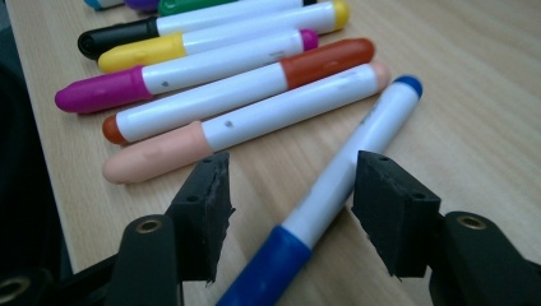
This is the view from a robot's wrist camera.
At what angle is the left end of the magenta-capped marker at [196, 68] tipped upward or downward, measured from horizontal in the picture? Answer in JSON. {"direction": "down", "degrees": 15}
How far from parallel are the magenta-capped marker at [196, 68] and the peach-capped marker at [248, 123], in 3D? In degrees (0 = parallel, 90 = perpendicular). 6 deg
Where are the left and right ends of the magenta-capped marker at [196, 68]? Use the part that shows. [57, 105] and [317, 36]
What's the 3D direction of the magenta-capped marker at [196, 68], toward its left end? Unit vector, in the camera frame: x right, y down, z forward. [-0.96, 0.27, -0.04]
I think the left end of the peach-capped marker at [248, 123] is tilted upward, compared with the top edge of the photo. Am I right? no
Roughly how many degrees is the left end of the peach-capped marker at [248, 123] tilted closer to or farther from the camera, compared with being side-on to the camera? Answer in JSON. {"direction": "closer", "degrees": 4}
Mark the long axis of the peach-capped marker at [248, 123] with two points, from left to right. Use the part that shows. [104, 176] and [387, 71]
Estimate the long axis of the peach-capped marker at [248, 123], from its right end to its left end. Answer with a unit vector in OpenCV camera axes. [-0.93, 0.36, -0.09]
